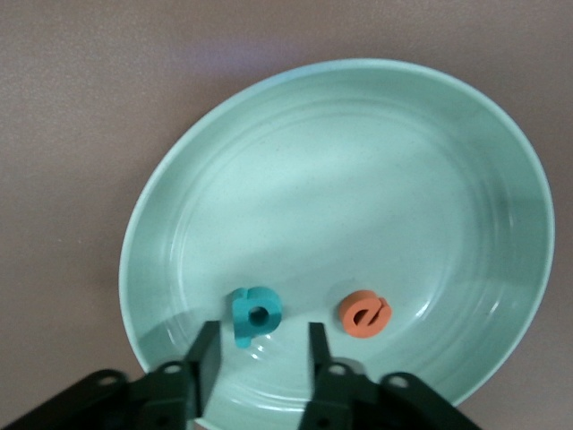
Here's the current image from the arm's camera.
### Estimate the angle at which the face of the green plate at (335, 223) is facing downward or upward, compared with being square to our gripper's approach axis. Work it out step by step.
Normal (right, down, forward): [0.12, 0.34, -0.93]
Fingers: [0.00, -0.11, 0.99]
Result: 14 deg downward

